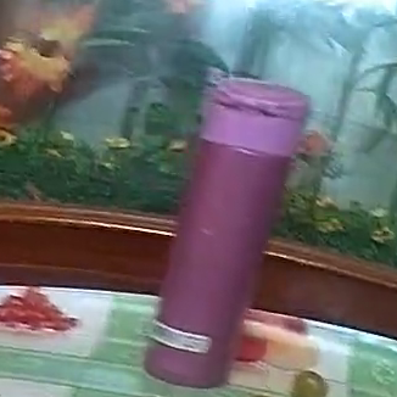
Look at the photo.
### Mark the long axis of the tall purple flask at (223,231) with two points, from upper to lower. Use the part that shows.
(272,82) and (181,386)

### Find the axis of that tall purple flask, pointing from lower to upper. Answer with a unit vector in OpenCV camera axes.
(0.23, -0.97, -0.12)

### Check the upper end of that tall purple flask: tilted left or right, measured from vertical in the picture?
Right

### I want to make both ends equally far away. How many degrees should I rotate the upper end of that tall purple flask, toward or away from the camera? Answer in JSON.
{"turn": "away", "degrees": 9}

